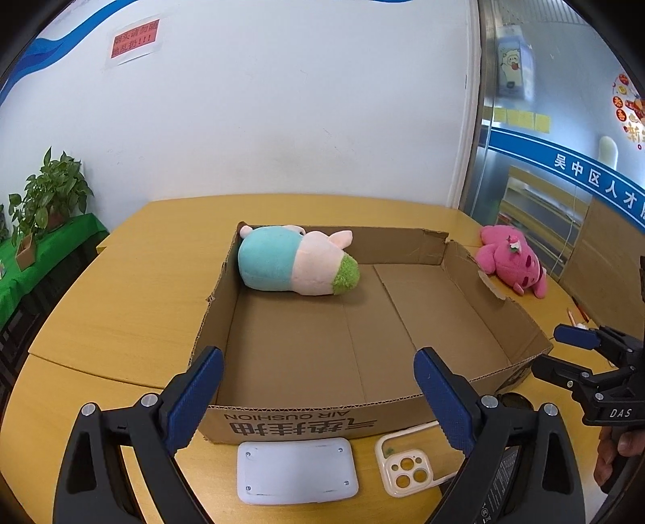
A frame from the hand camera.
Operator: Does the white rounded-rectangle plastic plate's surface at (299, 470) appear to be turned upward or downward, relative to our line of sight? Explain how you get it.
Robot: Normal (right, down, forward): [0.08, -0.86, -0.50]
Result: Up.
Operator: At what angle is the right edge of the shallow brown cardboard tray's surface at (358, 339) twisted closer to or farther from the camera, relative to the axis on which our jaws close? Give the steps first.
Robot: Normal (right, down, forward): [0.09, -0.85, -0.52]
Line between the fingertips: [1.00, 0.01, 0.03]
Result: Farther by 4 degrees.
